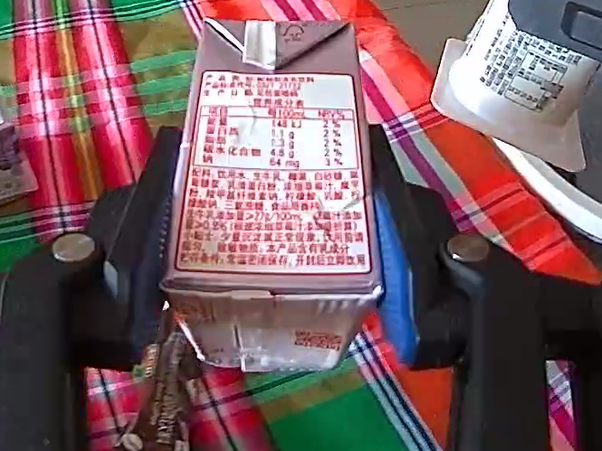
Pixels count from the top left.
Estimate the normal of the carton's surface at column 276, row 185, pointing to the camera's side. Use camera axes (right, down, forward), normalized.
[0.08, -0.46, -0.89]
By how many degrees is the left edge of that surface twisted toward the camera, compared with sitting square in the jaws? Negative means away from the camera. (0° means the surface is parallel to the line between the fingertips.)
1
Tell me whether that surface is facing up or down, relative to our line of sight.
up
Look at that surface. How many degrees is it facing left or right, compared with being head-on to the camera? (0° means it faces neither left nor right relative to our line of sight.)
3 degrees right
